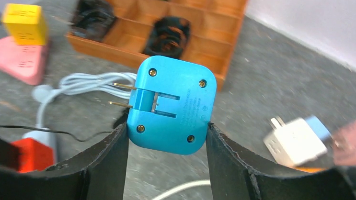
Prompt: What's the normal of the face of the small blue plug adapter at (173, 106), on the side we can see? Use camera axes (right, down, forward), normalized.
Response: [0.13, -0.03, -0.99]

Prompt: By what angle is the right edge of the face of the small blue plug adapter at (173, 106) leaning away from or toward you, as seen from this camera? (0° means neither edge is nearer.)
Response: 6° away from me

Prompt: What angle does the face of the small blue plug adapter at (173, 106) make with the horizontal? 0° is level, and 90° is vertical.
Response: 29°

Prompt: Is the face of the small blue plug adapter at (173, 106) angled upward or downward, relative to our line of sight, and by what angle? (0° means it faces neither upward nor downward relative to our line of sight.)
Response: 0°

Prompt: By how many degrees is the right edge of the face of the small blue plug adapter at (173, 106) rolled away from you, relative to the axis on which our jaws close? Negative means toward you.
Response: 5

